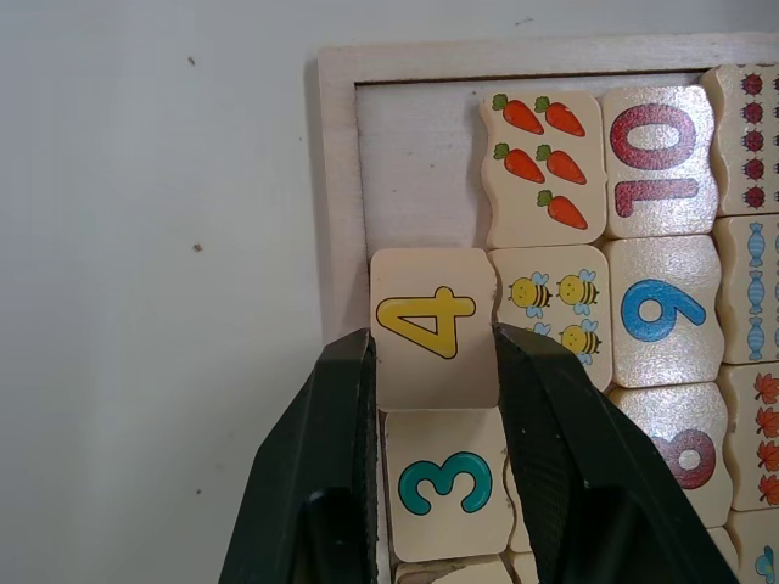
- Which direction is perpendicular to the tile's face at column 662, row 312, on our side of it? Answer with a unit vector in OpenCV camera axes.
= x=0.08, y=0.02, z=-1.00
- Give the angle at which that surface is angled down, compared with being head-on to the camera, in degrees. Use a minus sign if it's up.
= 4
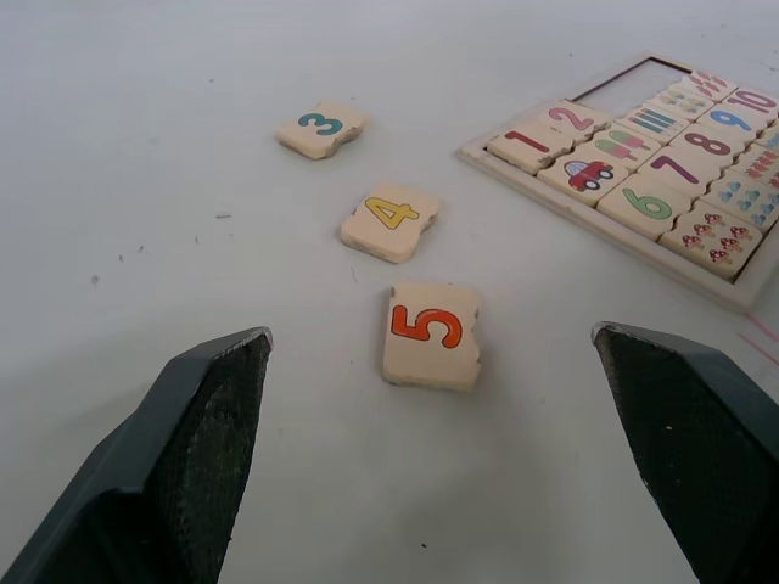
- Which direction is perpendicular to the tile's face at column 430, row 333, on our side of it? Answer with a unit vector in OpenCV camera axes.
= x=0.08, y=-0.66, z=-0.75
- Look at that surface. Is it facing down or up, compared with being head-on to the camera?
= up
